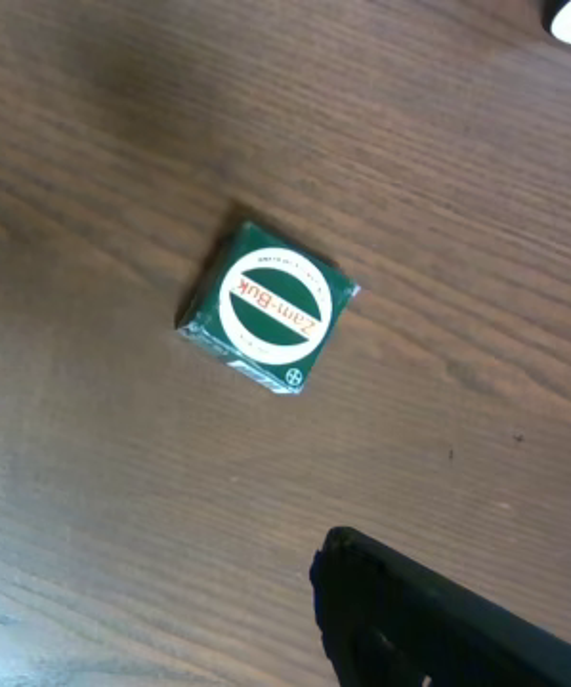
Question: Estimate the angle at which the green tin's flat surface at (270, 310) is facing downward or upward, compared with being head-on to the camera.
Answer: upward by 6 degrees

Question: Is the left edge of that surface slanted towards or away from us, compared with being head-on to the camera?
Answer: towards us

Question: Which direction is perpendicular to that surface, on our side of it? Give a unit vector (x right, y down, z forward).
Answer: (0.44, -0.05, -0.90)

